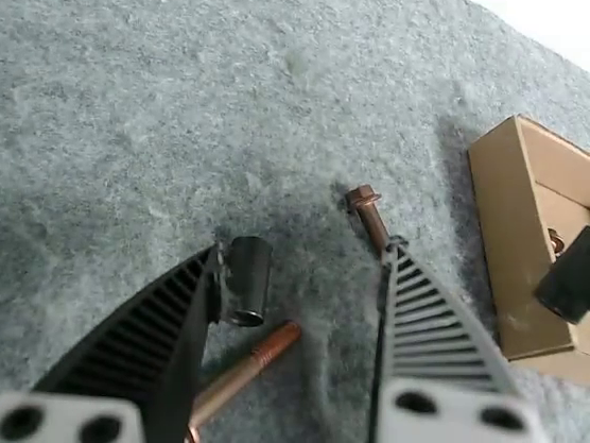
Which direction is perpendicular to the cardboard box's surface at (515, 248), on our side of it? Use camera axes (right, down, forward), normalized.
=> (-0.86, -0.31, -0.41)
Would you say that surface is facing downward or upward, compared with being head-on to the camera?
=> Upward
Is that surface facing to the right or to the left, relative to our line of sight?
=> To the left
